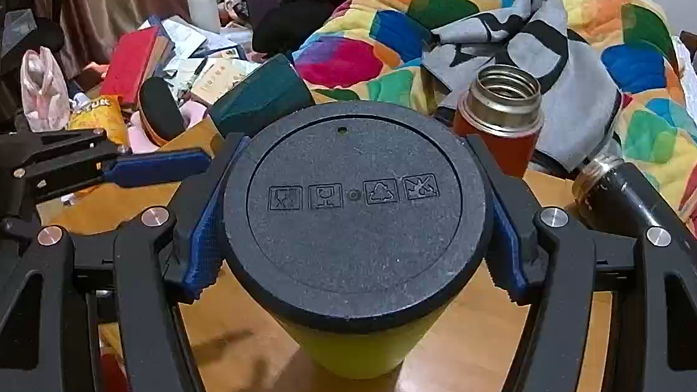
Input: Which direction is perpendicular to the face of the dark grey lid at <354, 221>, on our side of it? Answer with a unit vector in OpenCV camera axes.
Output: [-0.02, -0.54, -0.84]
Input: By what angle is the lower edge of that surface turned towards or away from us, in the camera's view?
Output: towards us by 29 degrees
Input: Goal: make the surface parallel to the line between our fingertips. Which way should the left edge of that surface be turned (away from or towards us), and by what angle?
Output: turn it towards us by 1 degree
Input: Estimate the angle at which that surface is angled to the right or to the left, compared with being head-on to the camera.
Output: to the left by 1 degree
